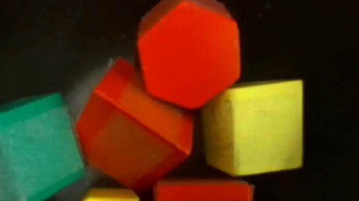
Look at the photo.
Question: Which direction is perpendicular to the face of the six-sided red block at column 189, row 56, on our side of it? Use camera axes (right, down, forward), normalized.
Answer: [0.02, 0.42, -0.91]

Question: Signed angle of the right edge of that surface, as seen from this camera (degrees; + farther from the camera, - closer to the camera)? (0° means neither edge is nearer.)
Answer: 3

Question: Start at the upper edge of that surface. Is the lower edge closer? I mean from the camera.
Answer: no

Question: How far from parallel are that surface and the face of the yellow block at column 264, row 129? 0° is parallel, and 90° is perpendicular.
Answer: 28°

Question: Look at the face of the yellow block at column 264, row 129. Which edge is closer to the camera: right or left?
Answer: the left edge

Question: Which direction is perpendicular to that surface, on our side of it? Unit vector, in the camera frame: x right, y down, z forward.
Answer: [0.18, -0.03, -0.98]

